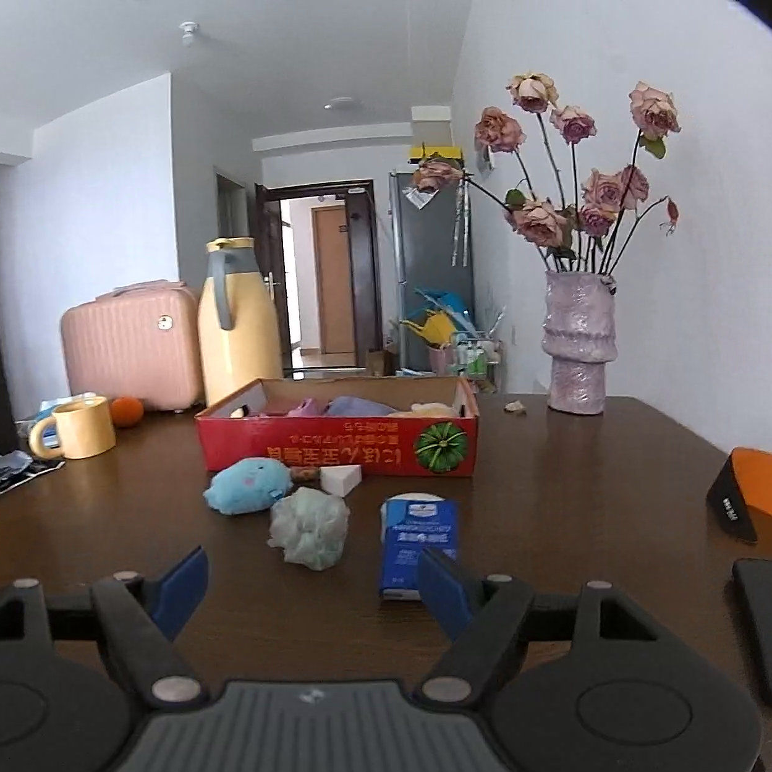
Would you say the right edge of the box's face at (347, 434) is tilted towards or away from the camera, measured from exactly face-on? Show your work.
Normal (right, down, forward): (-0.07, 0.26, -0.96)
Result: Towards
